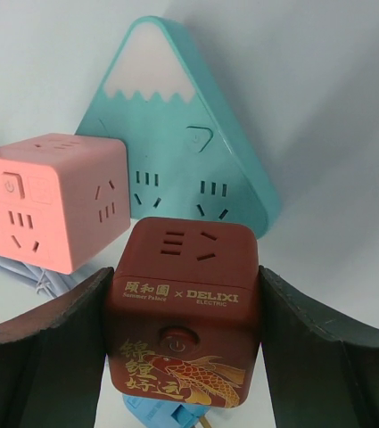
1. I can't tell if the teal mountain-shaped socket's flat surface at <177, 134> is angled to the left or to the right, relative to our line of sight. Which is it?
To the left.
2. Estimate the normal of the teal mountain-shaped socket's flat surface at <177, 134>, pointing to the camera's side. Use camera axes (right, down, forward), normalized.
[-0.35, 0.31, -0.88]
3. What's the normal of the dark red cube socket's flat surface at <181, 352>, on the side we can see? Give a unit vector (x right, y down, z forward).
[-0.13, 0.48, -0.87]
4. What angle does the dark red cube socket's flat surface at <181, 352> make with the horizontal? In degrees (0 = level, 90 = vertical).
23°.
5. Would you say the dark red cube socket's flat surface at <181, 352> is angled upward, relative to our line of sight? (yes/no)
No.
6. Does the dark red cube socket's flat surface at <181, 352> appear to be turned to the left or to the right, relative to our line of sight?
To the left.
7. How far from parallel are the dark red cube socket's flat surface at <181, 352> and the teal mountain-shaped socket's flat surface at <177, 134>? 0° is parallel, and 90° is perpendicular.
16°.
